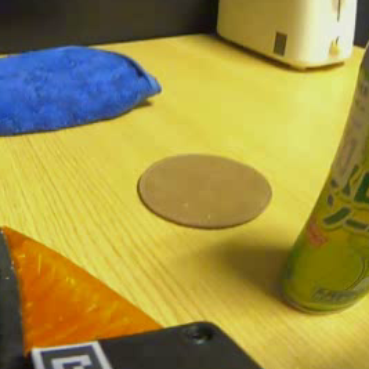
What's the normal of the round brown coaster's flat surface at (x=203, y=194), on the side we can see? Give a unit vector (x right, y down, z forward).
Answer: x=0.13, y=-0.81, z=-0.57
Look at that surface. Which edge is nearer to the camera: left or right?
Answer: The left edge
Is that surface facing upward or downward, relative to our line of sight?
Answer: Upward
